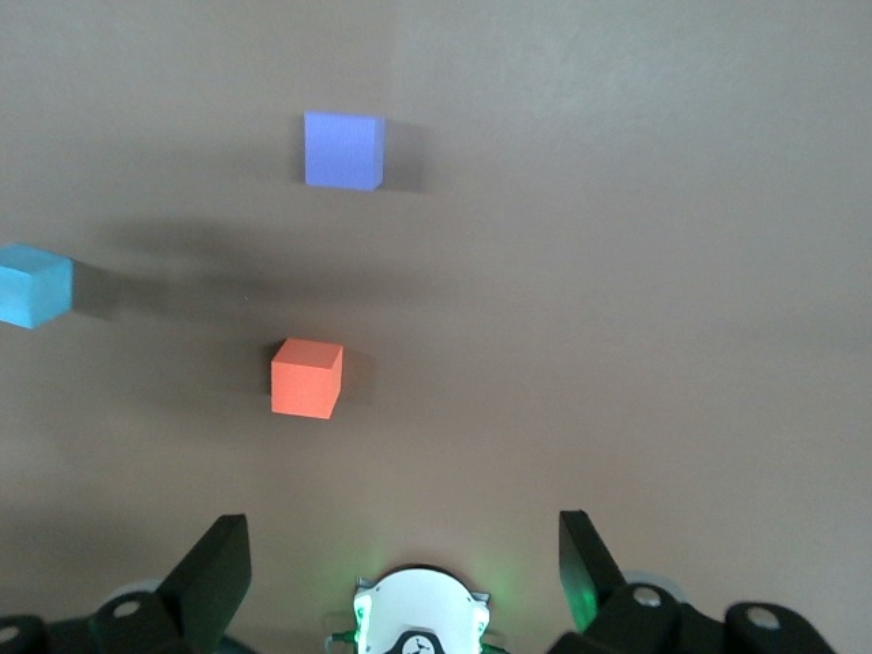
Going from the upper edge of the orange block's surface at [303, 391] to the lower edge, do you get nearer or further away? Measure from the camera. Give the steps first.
Normal (right, down, forward): [-0.05, 0.35, -0.93]
Result: further away
